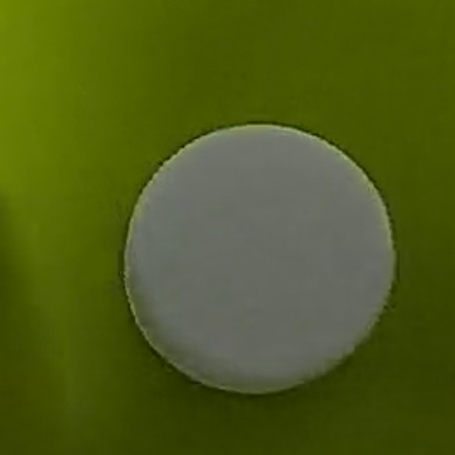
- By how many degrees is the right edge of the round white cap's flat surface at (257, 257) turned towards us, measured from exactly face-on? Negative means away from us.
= -7
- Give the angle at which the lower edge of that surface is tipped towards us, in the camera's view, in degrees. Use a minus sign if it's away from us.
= 9
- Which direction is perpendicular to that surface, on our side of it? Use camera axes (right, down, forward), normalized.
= [0.09, -0.18, -0.98]
